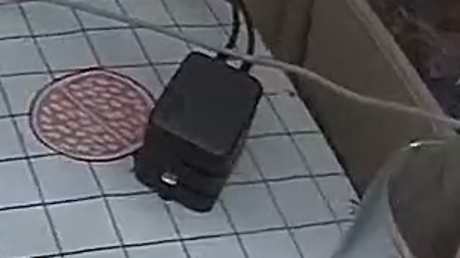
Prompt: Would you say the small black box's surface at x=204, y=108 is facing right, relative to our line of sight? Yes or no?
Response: Yes.

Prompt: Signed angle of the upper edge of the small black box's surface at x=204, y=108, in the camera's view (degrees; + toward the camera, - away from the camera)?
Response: -47

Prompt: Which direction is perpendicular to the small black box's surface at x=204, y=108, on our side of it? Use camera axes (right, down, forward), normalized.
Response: (0.26, -0.70, -0.67)

